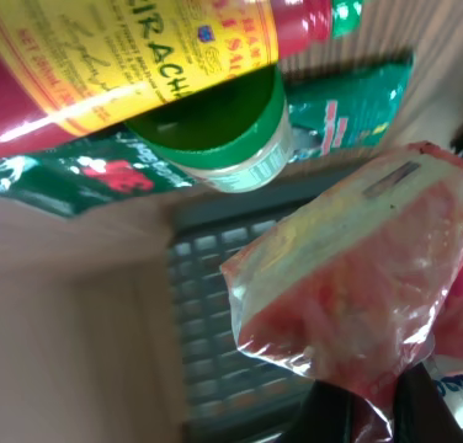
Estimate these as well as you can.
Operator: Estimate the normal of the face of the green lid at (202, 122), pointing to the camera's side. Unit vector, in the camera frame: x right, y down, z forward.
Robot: [-0.19, 0.12, -0.98]
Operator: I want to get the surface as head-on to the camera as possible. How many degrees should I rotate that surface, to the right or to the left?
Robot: turn it 14° right
